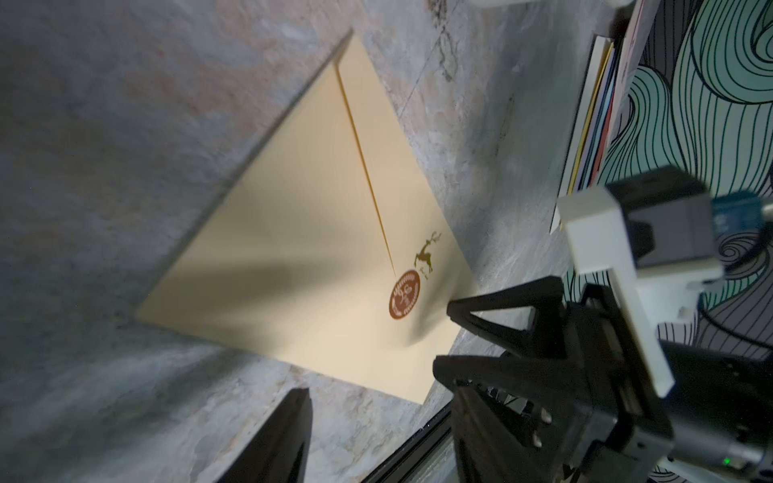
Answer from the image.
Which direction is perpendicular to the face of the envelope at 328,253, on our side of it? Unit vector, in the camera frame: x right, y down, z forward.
(0.71, 0.28, -0.64)
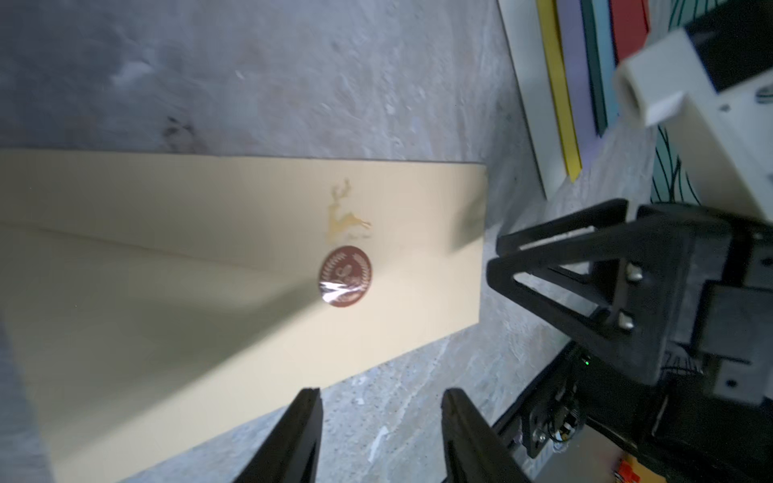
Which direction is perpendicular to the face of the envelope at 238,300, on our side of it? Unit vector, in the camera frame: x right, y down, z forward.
(0.55, 0.16, -0.82)
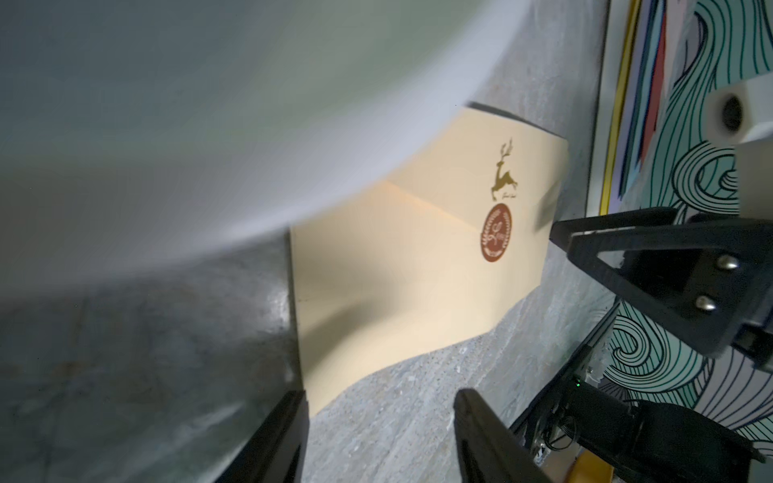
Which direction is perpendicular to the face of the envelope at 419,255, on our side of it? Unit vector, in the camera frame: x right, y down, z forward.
(0.62, 0.24, -0.74)
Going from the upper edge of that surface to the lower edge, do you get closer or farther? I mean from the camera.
Farther
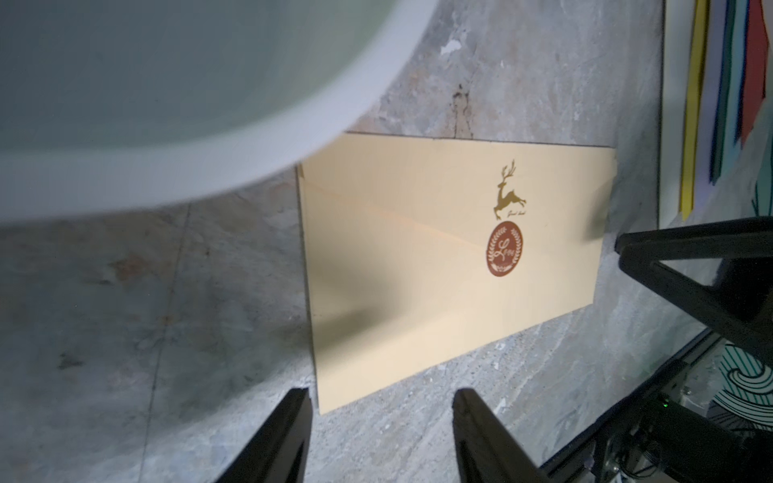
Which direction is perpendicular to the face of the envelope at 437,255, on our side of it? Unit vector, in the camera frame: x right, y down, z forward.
(0.46, 0.19, -0.87)
